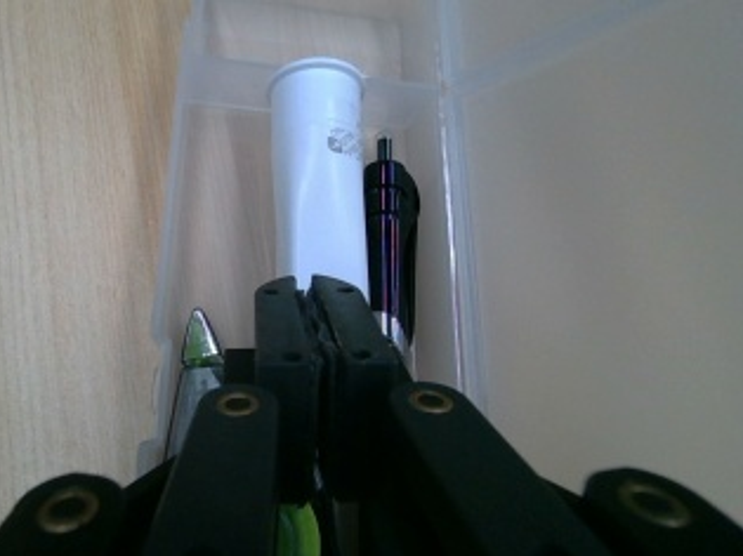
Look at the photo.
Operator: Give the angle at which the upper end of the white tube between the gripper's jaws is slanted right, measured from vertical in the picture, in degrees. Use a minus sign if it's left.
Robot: -2
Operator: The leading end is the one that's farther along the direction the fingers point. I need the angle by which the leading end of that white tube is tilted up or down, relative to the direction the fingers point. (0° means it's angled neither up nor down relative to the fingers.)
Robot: 64 degrees up
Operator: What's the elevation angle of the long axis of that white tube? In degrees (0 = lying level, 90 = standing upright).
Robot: 8 degrees
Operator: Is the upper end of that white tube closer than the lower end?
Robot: No
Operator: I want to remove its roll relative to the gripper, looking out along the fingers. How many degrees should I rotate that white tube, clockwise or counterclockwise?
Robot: Turn it 2 degrees clockwise
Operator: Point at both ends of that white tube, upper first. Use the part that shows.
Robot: (315, 58) and (324, 298)
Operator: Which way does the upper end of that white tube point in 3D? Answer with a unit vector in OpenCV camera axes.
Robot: [-0.05, -0.99, 0.15]
